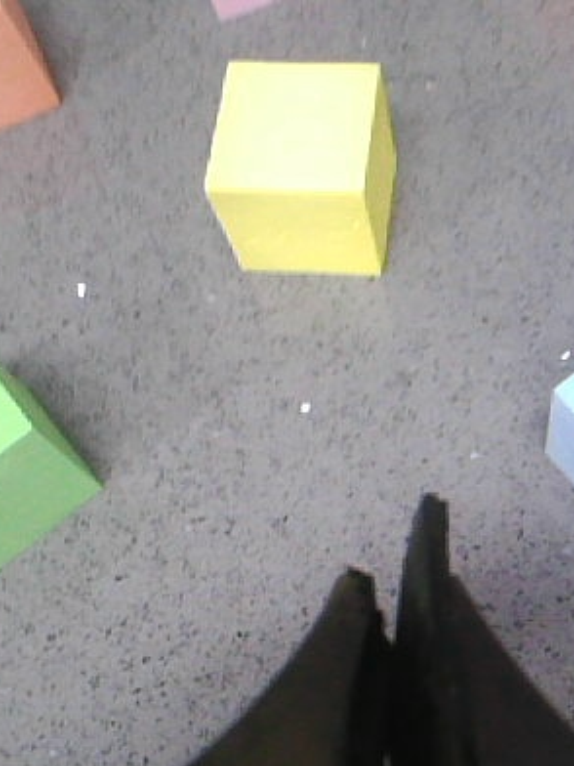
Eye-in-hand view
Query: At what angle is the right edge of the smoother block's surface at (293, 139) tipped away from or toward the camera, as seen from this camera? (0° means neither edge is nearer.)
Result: 13° toward
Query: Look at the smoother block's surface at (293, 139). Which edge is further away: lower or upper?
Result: Upper
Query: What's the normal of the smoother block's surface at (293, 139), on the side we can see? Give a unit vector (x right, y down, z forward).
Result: x=-0.19, y=-0.41, z=-0.89
